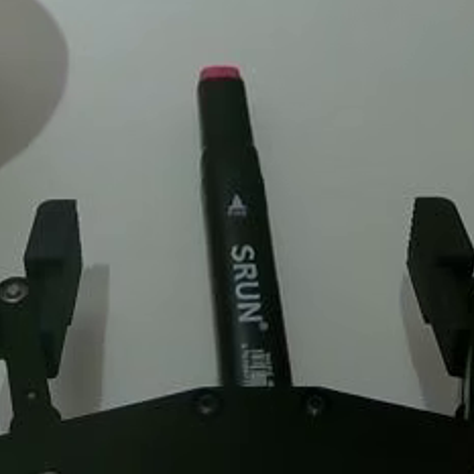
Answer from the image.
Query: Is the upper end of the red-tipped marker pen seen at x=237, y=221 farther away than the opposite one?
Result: yes
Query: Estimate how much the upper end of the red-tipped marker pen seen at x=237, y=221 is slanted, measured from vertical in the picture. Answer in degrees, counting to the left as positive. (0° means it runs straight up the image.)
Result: 5
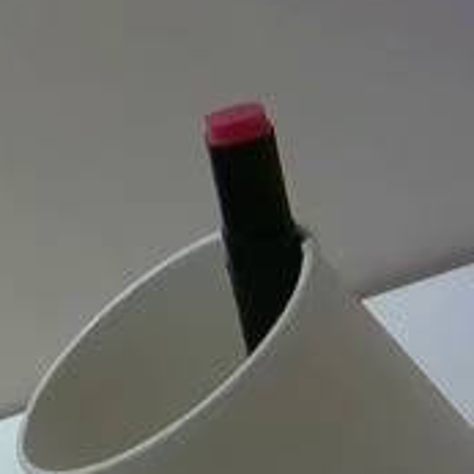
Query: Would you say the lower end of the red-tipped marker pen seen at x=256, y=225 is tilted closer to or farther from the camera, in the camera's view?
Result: farther
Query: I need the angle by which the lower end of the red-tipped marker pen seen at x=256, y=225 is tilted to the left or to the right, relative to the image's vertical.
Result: right by 9 degrees
